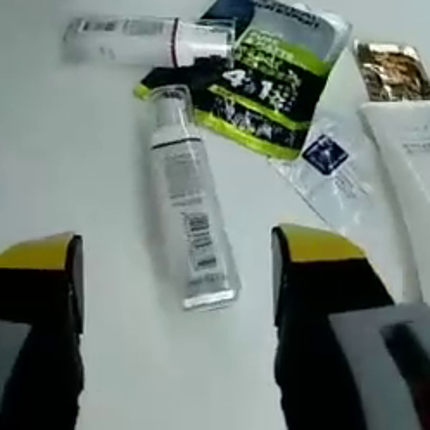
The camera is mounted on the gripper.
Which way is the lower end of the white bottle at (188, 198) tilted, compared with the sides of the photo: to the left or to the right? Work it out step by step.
Ends: lower (209, 308); upper (166, 86)
Result: right
